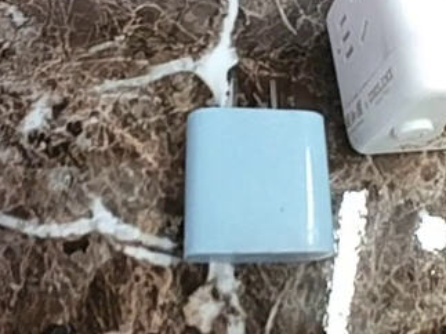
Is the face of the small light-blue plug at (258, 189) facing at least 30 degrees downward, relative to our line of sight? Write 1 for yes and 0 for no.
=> 0
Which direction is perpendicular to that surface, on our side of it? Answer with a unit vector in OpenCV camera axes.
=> x=0.06, y=-0.29, z=-0.95
